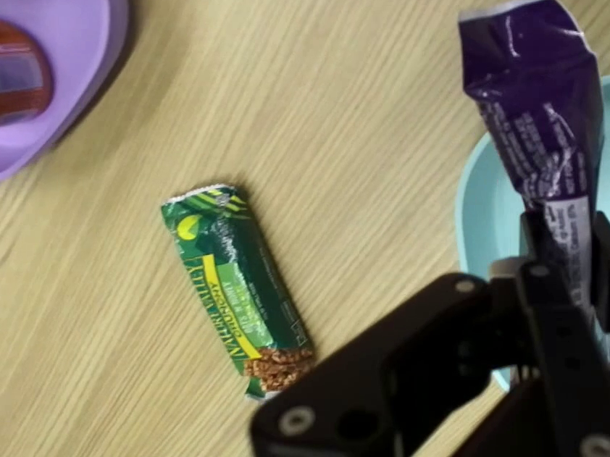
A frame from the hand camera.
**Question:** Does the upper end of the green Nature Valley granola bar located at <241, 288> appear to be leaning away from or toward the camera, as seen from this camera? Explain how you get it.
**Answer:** Ends: upper <197, 188>; lower <286, 387>
Axis, lower to upper (right, down, forward): [-0.35, -0.91, -0.22]
Result: toward

